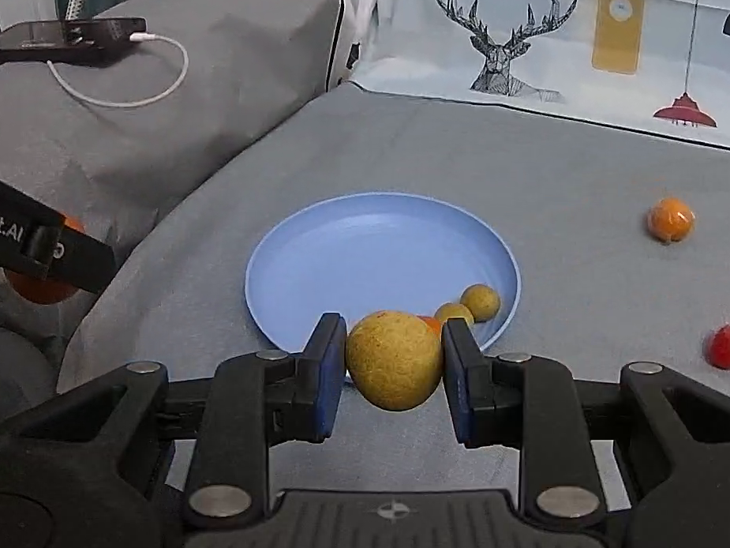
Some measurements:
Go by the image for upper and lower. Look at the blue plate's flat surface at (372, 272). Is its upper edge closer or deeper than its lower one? deeper
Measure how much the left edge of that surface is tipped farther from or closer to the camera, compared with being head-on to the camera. farther by 2 degrees
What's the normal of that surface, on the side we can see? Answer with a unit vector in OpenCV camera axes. [-0.03, -0.71, -0.71]
